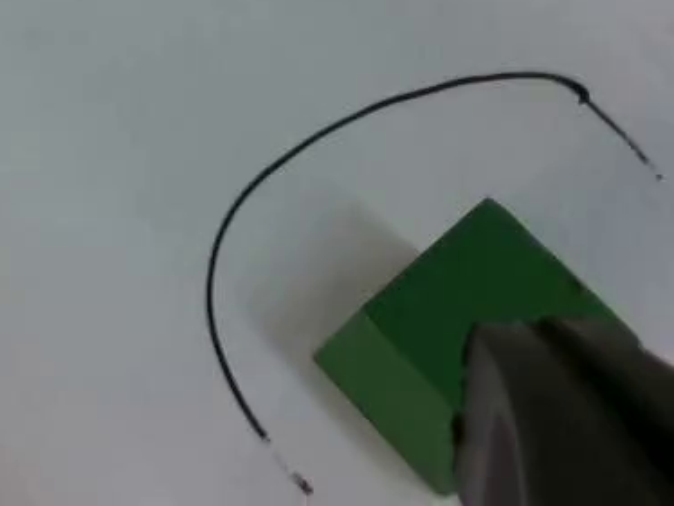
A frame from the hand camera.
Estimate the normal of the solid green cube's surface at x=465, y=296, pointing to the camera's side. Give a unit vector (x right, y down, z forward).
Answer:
[0.25, -0.24, -0.94]
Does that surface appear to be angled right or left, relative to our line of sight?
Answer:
right
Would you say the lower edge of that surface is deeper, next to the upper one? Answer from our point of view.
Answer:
no
